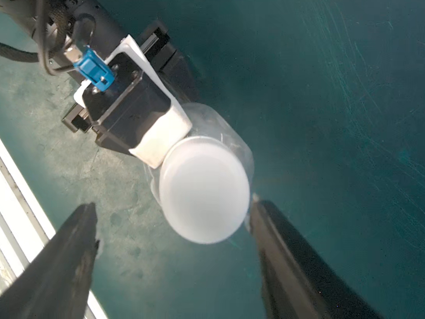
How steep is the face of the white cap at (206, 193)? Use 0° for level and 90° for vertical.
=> 1 deg
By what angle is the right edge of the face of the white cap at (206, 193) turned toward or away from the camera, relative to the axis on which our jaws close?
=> 4 deg toward the camera
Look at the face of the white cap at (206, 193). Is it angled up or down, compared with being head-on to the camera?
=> Down
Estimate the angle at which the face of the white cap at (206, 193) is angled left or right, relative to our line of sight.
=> 4 deg right
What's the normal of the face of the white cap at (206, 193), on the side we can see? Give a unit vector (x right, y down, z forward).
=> [0.09, 0.20, -0.98]
